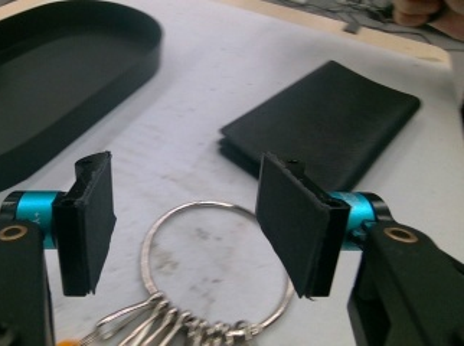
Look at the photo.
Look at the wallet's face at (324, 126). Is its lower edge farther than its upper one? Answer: no
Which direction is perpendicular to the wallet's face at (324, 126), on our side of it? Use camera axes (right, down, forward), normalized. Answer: [0.24, -0.66, -0.71]
